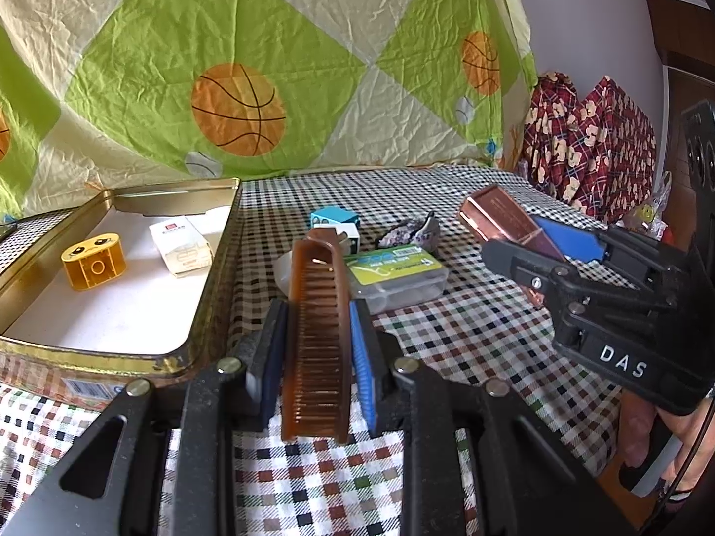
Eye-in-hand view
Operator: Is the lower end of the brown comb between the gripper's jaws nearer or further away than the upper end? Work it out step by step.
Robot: Ends: lower [316, 443]; upper [319, 228]
Axis, upper to lower (right, down, forward): (0.07, 0.83, -0.56)
Result: nearer
